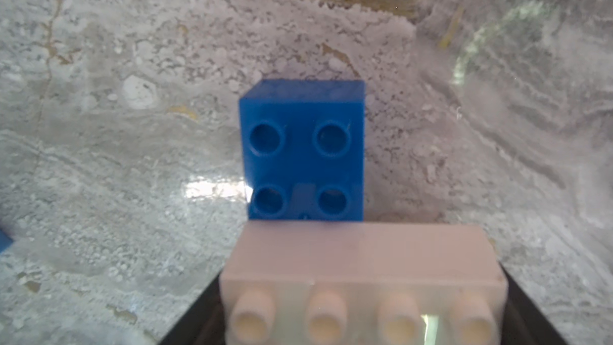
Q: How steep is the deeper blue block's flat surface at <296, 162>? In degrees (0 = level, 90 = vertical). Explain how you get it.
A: Normal (right, down, forward): x=-0.16, y=0.39, z=-0.91
Up: x=-0.15, y=0.48, z=-0.86
Result: 6°.
